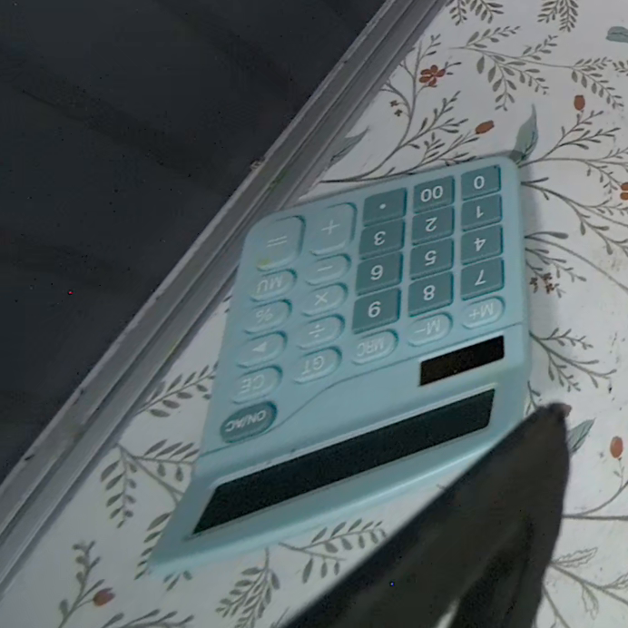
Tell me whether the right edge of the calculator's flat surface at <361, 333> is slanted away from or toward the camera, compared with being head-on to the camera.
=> Toward the camera
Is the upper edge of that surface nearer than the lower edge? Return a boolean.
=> False
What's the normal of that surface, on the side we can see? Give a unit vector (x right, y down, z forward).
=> x=-0.49, y=-0.39, z=-0.78
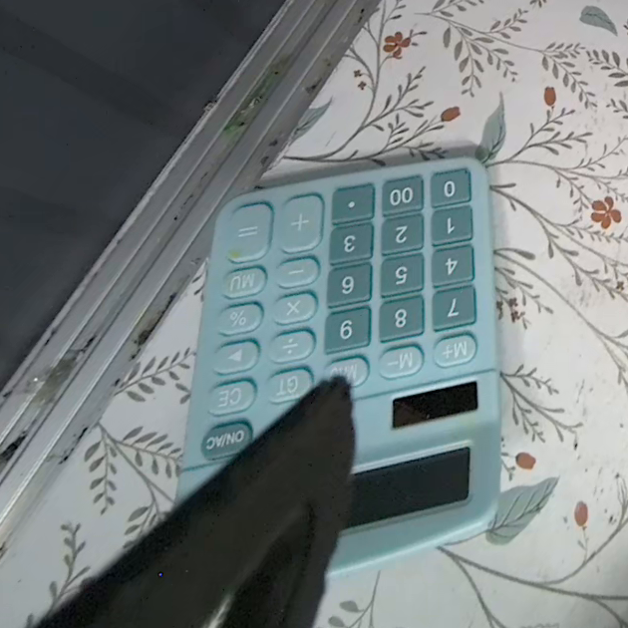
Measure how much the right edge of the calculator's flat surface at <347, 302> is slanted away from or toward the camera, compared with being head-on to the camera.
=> Toward the camera by 19°
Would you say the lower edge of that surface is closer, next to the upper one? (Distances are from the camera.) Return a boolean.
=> True
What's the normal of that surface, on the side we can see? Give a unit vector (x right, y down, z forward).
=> x=-0.36, y=-0.21, z=-0.91
